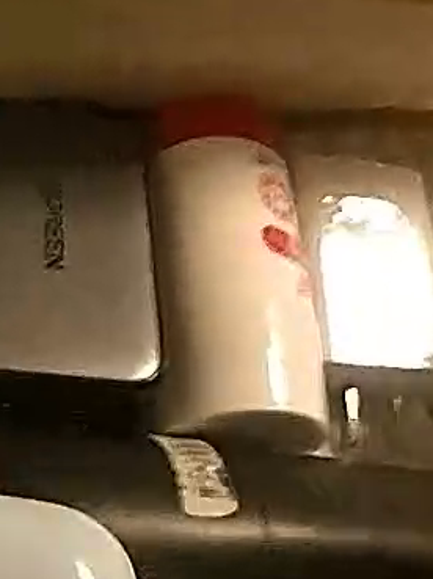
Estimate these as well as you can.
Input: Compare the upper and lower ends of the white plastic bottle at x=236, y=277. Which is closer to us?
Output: the lower end
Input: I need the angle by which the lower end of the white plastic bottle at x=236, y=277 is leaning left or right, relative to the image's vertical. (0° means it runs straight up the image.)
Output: 8° right
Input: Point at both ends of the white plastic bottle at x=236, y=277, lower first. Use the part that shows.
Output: x=257, y=459 and x=207, y=96
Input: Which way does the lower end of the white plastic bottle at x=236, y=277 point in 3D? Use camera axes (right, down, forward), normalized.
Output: [0.11, 0.89, -0.44]
